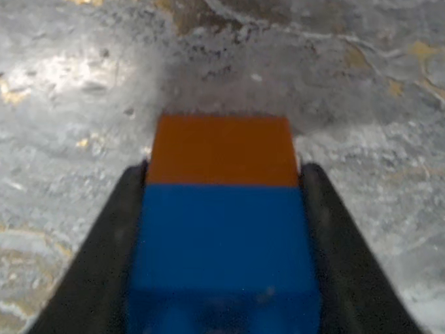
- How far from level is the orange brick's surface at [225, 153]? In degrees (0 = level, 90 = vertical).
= 86°
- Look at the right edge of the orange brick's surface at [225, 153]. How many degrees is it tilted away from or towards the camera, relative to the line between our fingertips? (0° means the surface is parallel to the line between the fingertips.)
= 3° away from the camera
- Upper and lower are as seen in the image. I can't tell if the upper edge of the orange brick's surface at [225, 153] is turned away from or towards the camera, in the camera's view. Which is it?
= away from the camera
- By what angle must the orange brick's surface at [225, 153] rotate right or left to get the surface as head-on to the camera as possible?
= turn it 5° left
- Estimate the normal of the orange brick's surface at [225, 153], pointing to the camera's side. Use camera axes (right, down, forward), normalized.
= x=0.06, y=-0.66, z=-0.75
